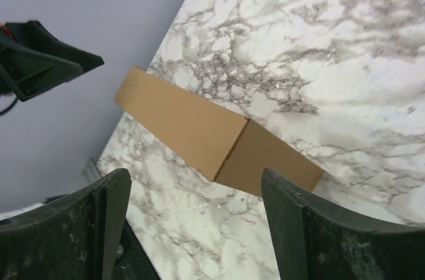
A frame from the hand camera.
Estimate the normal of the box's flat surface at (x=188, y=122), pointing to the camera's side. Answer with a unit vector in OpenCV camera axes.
(-0.62, -0.33, -0.71)
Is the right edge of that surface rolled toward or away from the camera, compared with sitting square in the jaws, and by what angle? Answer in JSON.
{"direction": "toward", "degrees": 39}
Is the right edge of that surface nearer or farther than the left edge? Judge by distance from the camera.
nearer
